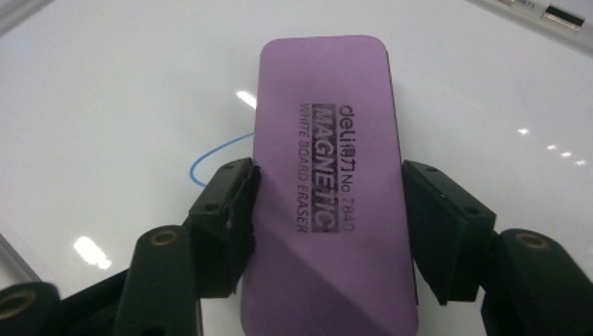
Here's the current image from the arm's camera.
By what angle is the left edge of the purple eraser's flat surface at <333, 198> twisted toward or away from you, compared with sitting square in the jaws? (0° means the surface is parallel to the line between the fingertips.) 4° away
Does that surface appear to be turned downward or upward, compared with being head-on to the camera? Up
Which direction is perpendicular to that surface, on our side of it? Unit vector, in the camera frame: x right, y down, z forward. (-0.06, -0.32, -0.94)
